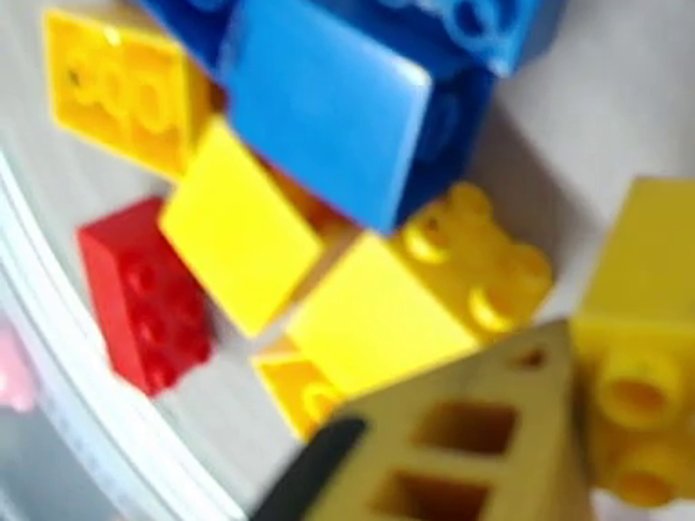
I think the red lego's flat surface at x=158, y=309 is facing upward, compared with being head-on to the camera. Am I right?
No

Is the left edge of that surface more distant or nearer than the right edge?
Nearer

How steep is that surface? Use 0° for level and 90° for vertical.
82 degrees

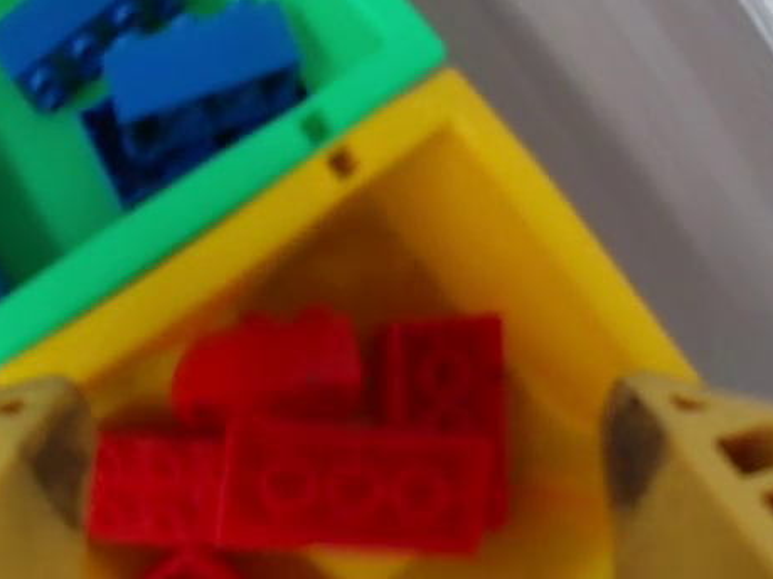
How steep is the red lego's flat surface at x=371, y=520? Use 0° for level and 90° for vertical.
6 degrees

